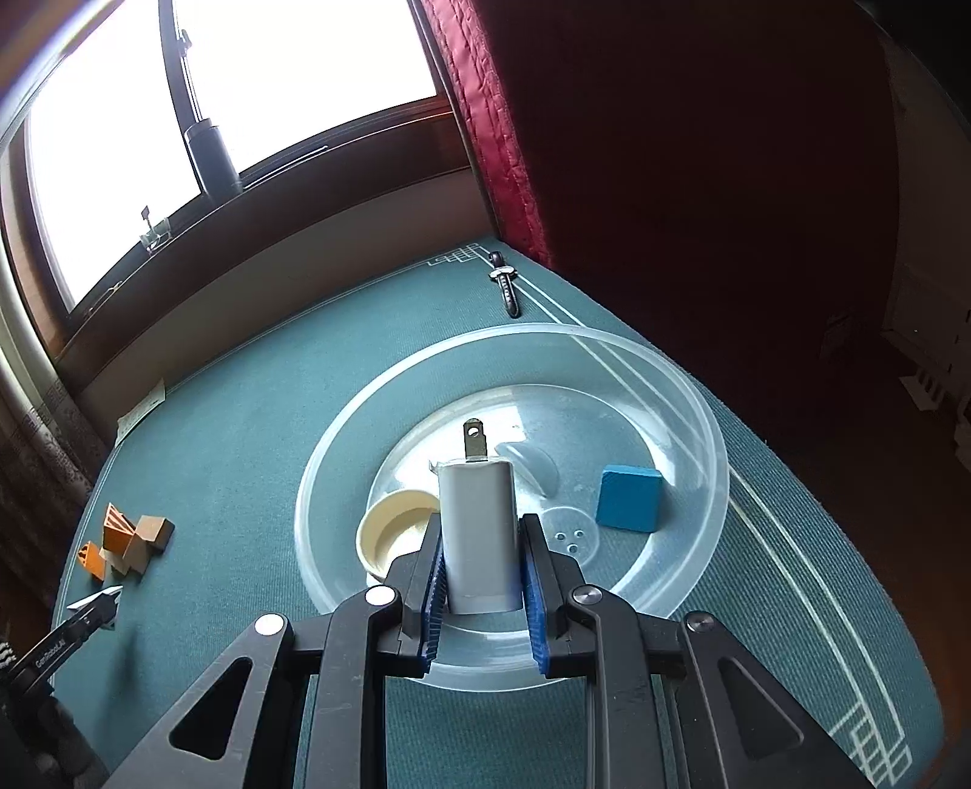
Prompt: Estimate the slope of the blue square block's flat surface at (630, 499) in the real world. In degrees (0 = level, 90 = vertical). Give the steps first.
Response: Normal (right, down, forward): (-0.34, -0.12, -0.93)
Up: (-0.23, -0.75, -0.62)
Result: 42°

